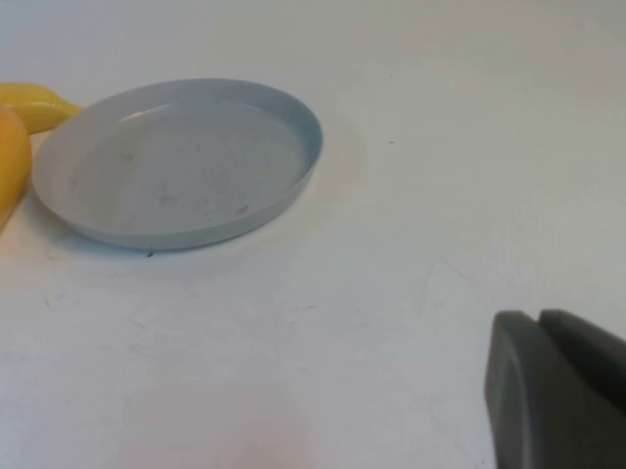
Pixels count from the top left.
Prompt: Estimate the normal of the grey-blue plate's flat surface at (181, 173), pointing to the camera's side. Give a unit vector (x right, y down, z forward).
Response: x=-0.02, y=-0.75, z=-0.66

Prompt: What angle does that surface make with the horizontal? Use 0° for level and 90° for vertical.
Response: 2°

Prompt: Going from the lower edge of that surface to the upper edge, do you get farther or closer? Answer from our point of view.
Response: farther

